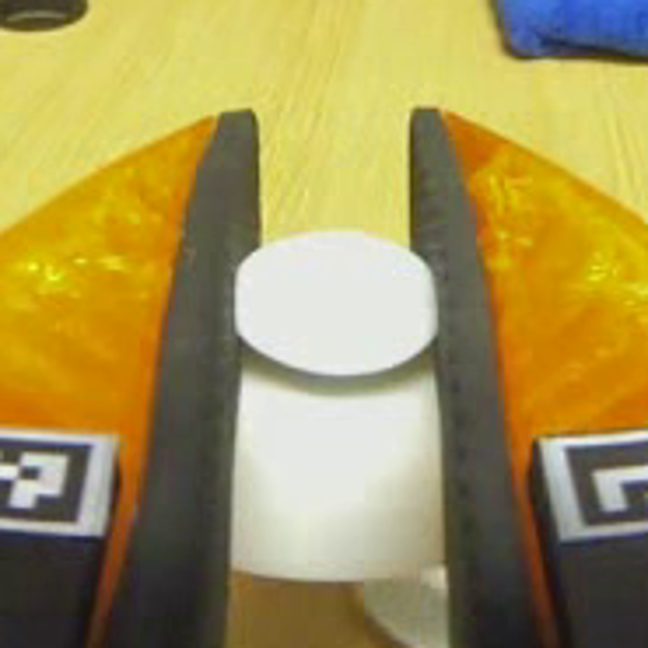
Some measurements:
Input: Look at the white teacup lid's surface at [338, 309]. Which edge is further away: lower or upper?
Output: Upper.
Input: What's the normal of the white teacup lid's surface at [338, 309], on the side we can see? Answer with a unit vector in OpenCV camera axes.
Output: x=-0.01, y=-0.61, z=-0.79
